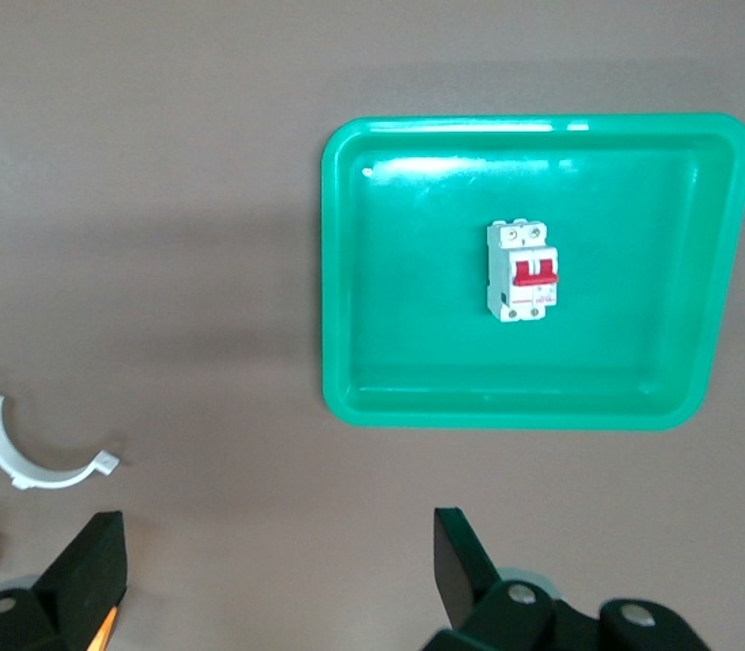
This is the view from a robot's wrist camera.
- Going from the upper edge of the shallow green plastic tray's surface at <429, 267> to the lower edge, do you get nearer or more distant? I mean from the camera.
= more distant
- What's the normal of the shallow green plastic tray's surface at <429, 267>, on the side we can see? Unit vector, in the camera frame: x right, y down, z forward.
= (0.05, 0.27, -0.96)
